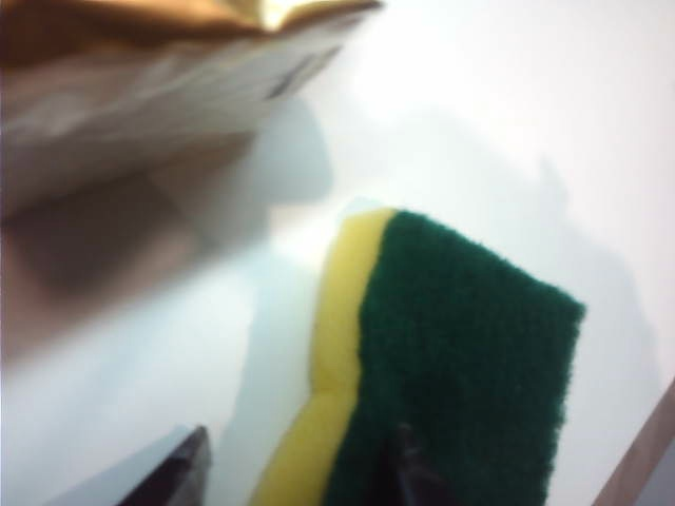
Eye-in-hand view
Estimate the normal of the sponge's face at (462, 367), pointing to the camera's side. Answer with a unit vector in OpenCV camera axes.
x=0.46, y=-0.07, z=-0.89

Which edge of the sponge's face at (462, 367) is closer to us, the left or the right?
The left edge

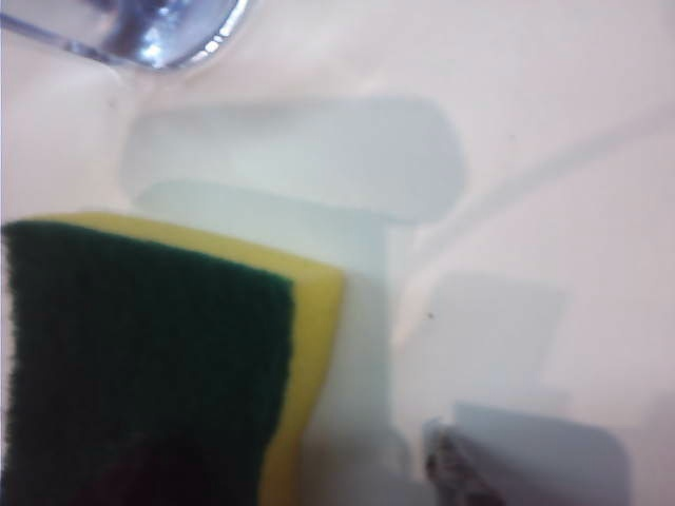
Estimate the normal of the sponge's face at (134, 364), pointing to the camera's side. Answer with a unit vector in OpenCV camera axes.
x=-0.35, y=0.08, z=-0.93

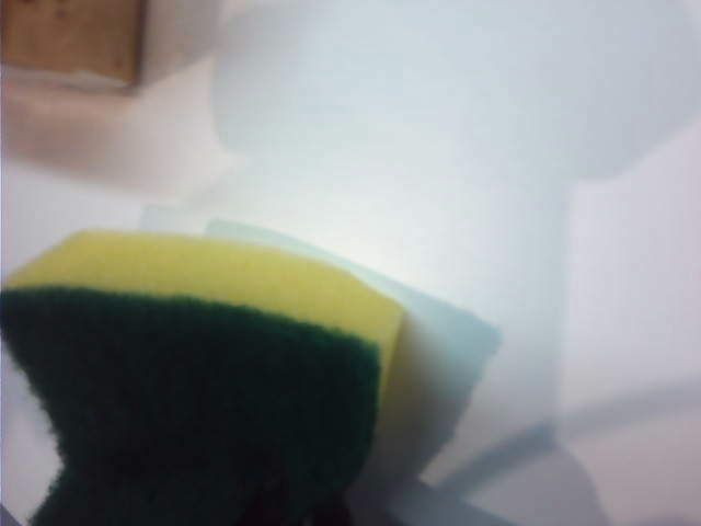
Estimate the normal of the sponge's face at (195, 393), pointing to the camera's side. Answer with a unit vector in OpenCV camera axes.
x=-0.18, y=0.25, z=-0.95

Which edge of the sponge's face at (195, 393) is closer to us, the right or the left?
The right edge

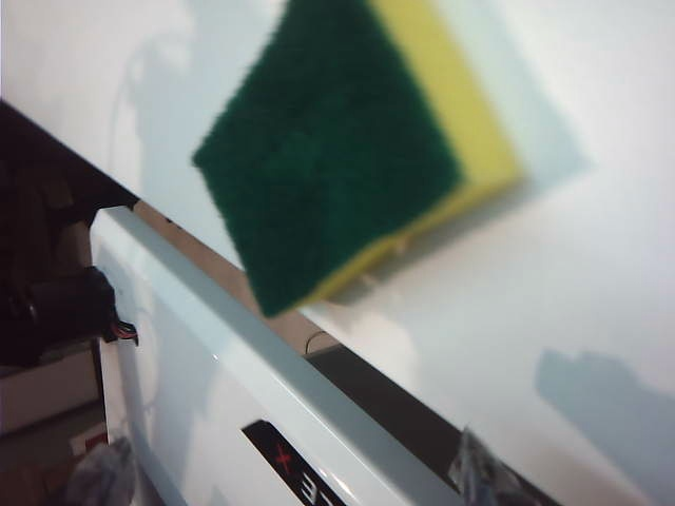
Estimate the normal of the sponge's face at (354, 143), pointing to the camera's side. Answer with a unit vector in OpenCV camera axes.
x=-0.76, y=0.25, z=-0.60

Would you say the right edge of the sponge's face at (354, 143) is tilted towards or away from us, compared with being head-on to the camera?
Towards us

